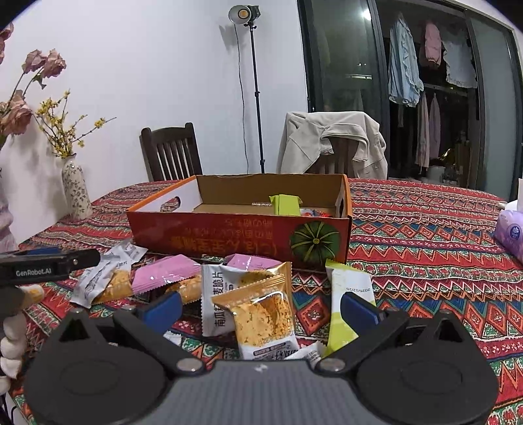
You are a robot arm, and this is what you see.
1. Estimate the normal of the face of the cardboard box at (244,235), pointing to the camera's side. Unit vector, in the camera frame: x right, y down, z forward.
[-0.28, 0.39, -0.88]
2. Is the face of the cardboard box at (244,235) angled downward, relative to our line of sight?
yes
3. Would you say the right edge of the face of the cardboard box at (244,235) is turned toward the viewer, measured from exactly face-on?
yes
